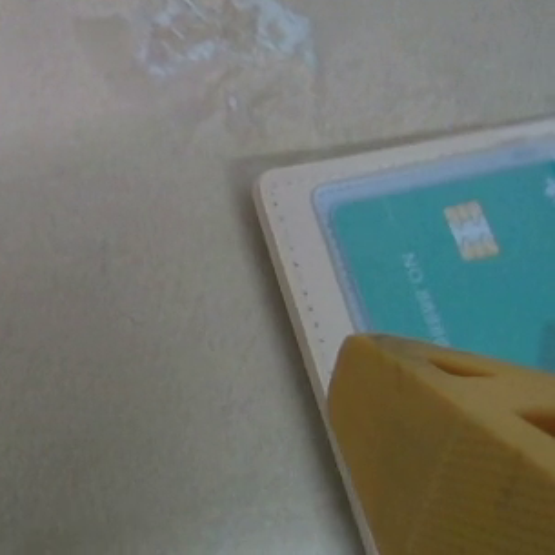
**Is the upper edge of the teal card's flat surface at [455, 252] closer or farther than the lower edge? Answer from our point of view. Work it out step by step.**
Normal (right, down, forward): (0.37, -0.19, -0.91)
Result: Farther.

